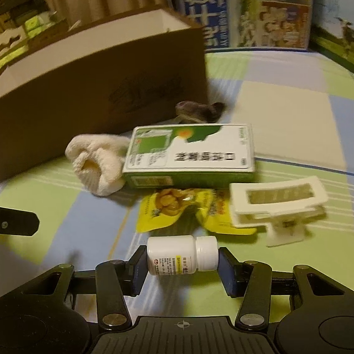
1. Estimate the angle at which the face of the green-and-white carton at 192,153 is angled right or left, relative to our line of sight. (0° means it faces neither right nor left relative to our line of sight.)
9° left
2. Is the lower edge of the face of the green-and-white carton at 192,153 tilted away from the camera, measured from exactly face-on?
no
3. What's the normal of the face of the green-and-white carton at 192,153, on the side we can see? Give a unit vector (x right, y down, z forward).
(-0.18, -0.52, -0.84)
